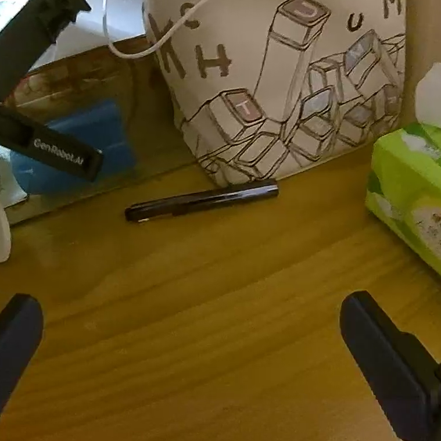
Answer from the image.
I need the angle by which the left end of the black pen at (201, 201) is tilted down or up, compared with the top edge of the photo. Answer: Down by 11°.
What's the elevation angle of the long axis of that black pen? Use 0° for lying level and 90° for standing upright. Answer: 1°.
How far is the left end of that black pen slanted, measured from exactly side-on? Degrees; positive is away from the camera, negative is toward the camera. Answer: 3
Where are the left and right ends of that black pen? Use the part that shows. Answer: (125, 215) and (278, 187)
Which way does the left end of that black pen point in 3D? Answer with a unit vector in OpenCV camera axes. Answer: [-0.98, 0.18, 0.01]
